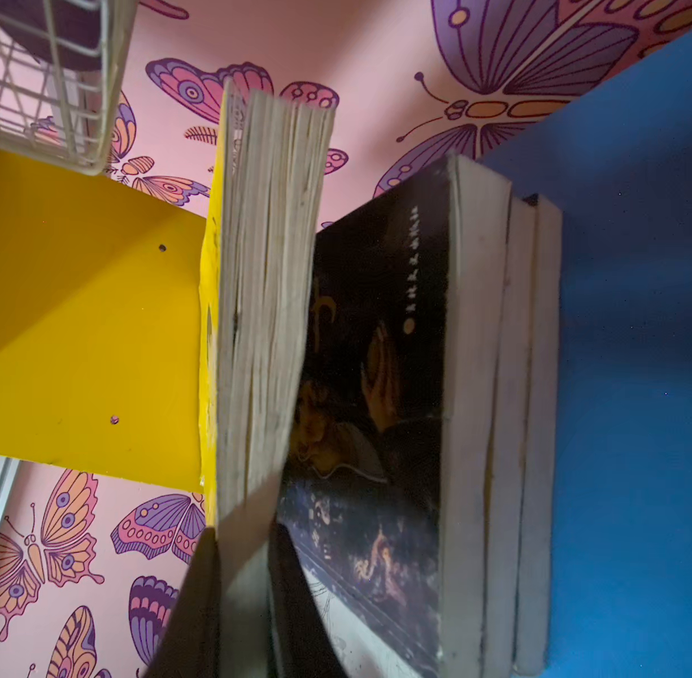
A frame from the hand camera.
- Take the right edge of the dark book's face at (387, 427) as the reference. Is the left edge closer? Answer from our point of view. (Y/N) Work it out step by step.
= Normal (right, down, forward): [-0.82, -0.13, -0.55]
Result: N
